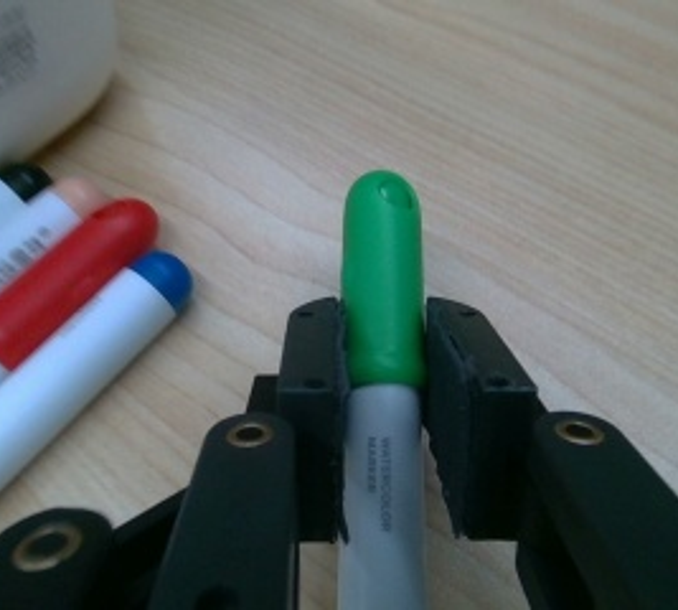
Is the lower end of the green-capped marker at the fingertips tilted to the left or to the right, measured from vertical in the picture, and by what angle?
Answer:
2° right
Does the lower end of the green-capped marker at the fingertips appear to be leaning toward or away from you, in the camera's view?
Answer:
toward
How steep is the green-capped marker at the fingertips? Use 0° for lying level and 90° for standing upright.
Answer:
1°
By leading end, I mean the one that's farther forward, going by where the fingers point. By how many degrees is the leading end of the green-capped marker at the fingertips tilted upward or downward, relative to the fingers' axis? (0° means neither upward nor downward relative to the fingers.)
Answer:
45° up
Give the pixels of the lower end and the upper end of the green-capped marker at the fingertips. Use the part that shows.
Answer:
x=386, y=388 and x=380, y=171
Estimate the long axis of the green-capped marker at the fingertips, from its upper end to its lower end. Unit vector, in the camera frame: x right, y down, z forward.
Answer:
[-0.01, 0.89, -0.45]
